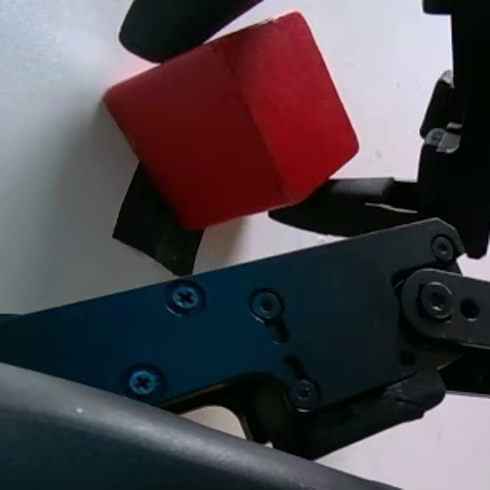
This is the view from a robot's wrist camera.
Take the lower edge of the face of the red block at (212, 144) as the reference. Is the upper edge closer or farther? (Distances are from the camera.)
Closer.
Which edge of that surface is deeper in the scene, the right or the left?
The left edge.
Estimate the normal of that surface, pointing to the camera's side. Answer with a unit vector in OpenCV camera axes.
(-0.54, 0.48, -0.69)
